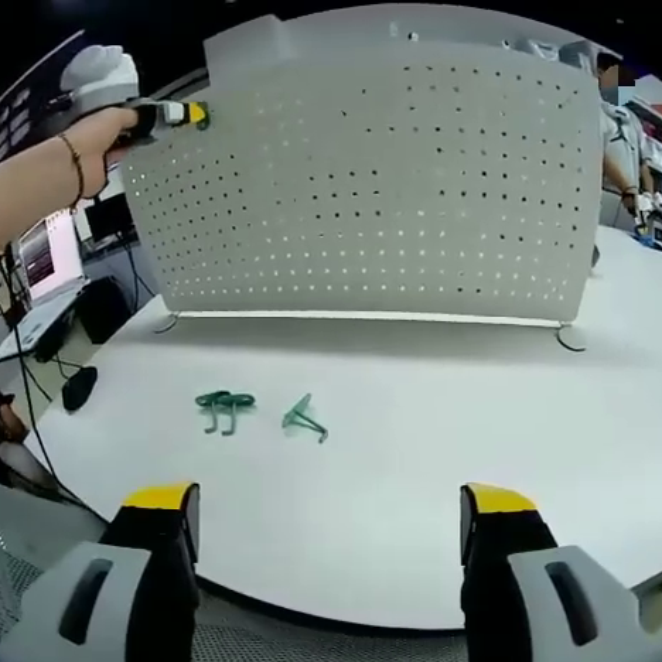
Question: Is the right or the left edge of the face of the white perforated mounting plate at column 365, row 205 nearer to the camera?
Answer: The right edge.

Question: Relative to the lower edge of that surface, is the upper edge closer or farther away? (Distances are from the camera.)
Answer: Closer.

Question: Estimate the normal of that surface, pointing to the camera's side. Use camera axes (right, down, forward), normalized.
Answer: (-0.25, 0.58, -0.78)

